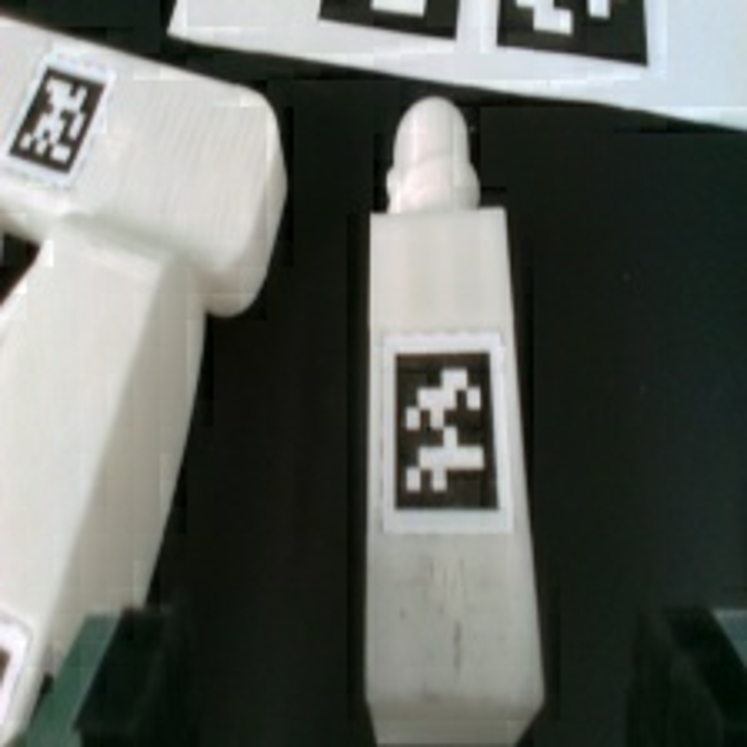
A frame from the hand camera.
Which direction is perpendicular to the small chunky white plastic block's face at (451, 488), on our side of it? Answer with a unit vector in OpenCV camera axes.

(-0.05, -0.51, -0.86)

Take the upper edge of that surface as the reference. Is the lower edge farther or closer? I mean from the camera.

Closer

